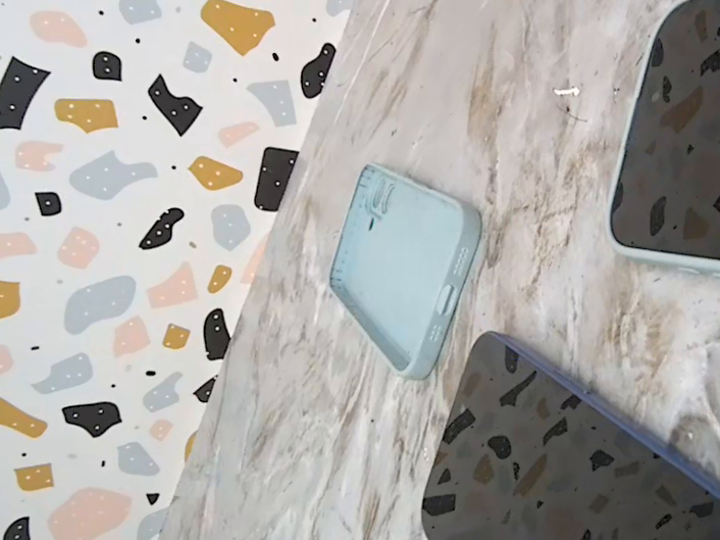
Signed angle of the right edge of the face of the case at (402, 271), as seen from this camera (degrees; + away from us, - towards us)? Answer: -67
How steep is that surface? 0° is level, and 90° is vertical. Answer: 2°
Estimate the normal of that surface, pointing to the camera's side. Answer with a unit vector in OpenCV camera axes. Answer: x=-0.92, y=-0.23, z=-0.33
